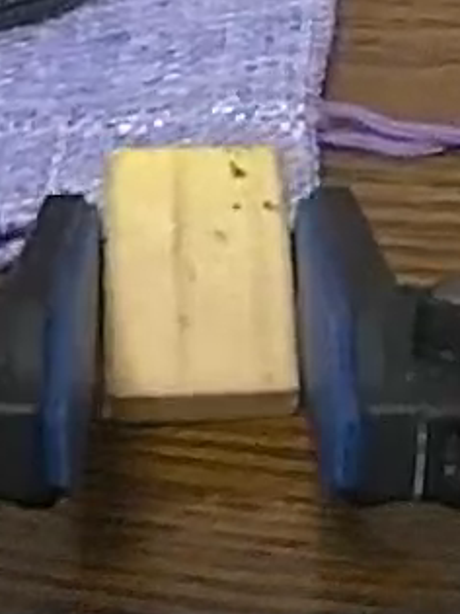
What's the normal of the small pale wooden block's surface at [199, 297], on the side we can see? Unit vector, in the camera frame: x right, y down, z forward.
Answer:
x=-0.04, y=-0.54, z=-0.84
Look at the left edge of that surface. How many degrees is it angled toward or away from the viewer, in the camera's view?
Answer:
4 degrees away from the viewer
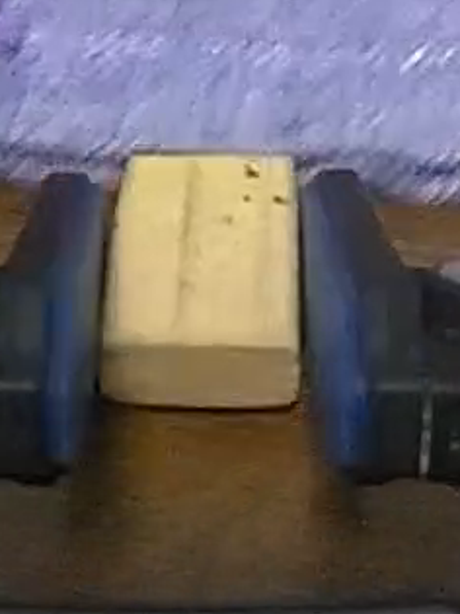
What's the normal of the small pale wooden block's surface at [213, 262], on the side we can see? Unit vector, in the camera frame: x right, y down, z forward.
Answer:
x=0.01, y=-0.64, z=-0.77
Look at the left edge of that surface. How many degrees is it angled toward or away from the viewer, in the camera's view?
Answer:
0 degrees
